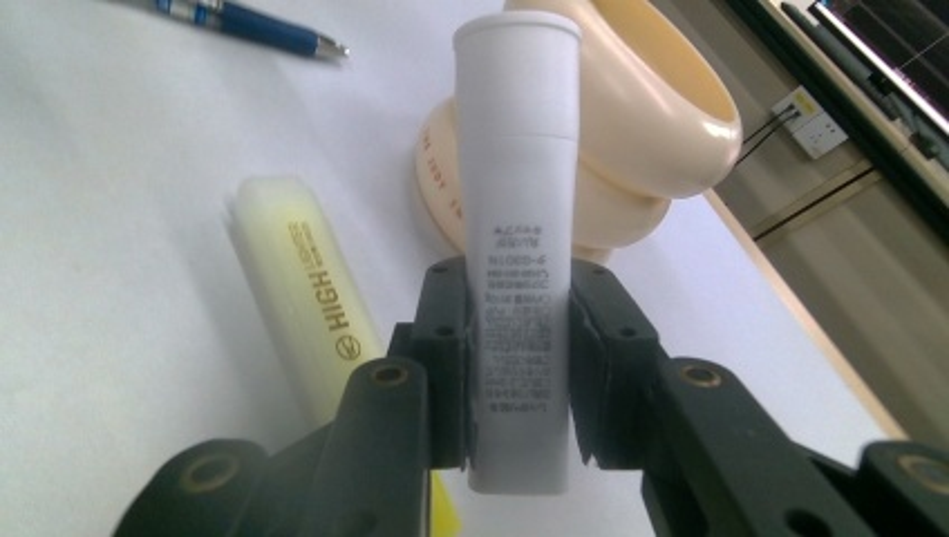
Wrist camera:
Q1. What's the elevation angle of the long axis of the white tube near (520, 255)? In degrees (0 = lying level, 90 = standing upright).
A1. 34°.

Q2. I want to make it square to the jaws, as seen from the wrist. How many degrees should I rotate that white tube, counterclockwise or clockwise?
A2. Turn it 1° clockwise.

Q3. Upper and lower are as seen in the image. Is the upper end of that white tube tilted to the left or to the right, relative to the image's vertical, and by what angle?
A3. 1° to the left.

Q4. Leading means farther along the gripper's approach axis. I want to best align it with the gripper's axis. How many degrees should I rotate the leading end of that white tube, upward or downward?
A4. Turn it 75° downward.

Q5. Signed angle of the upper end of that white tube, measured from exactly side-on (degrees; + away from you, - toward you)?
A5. -2

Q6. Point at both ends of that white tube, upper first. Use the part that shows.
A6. (516, 11) and (523, 494)

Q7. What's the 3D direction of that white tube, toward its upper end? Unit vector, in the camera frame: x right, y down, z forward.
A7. [-0.02, -1.00, -0.06]

